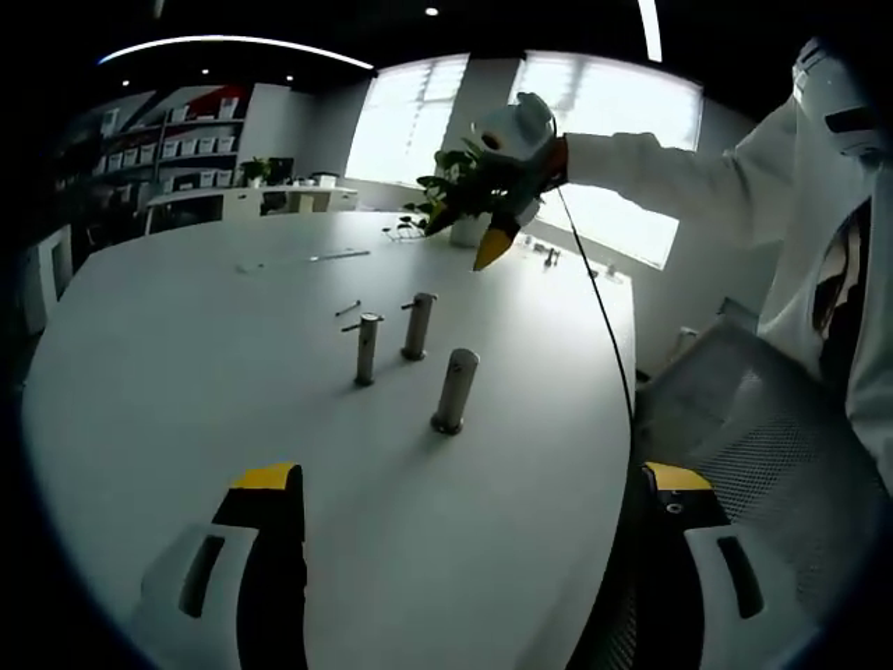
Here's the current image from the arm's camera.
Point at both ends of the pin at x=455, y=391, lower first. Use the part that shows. x=443, y=433 and x=467, y=349
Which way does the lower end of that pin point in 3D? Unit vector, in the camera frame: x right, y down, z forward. [-0.20, 0.86, 0.47]
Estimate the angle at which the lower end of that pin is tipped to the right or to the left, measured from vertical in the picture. 16° left
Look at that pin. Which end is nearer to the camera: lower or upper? Upper
